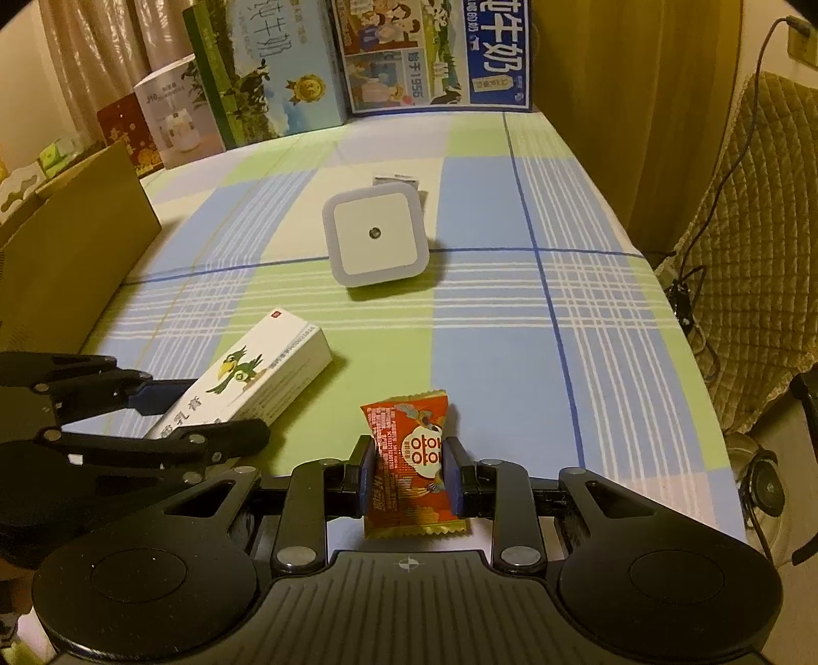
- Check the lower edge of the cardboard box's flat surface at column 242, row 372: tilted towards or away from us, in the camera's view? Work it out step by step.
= Normal (right, down, forward): x=-0.11, y=-0.70, z=-0.71
Result: towards us
